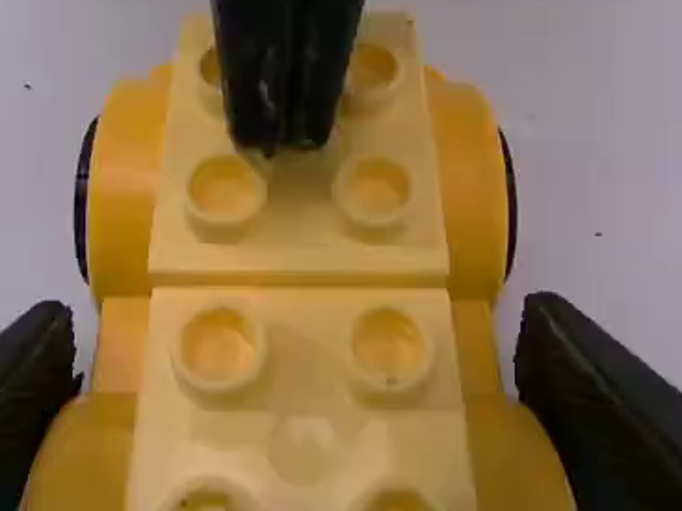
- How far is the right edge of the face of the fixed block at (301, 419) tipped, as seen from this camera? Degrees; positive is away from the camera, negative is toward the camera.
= 1
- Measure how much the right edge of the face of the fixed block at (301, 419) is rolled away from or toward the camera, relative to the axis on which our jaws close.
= 1° away
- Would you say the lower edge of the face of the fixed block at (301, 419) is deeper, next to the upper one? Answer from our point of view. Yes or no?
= No
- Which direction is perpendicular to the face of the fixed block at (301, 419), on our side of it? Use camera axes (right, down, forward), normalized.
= [0.05, -0.41, -0.91]
